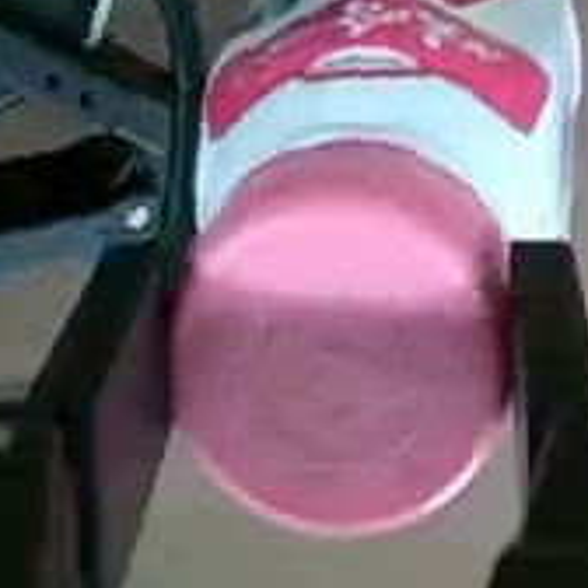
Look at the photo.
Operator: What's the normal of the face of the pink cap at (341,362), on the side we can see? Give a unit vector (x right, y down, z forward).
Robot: (-0.09, 0.31, -0.95)
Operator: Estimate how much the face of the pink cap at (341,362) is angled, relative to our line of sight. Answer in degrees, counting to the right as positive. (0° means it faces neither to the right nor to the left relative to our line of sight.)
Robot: -3
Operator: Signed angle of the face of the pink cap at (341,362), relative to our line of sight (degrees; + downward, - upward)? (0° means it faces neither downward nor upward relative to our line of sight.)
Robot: 21
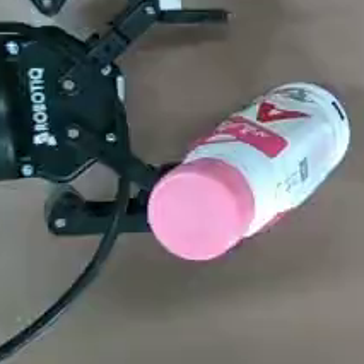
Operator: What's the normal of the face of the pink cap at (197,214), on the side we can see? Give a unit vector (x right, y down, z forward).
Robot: (-0.31, 0.17, -0.94)
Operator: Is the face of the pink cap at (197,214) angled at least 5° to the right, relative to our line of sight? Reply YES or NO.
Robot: NO
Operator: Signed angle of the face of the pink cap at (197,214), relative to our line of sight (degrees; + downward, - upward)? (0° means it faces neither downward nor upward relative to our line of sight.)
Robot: 13
